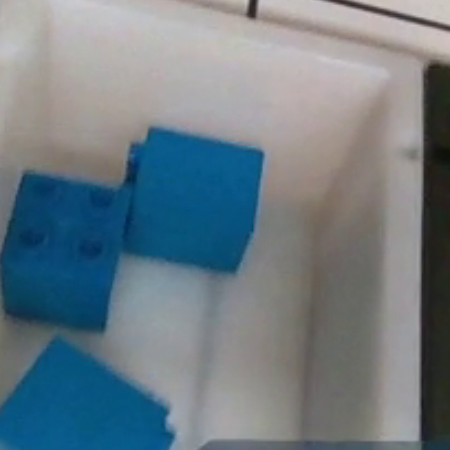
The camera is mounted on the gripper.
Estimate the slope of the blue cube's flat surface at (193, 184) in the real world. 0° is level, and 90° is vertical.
3 degrees.
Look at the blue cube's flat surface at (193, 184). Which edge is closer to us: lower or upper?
The lower edge.
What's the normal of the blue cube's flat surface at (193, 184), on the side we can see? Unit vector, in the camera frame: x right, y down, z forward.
[0.16, -0.43, -0.89]
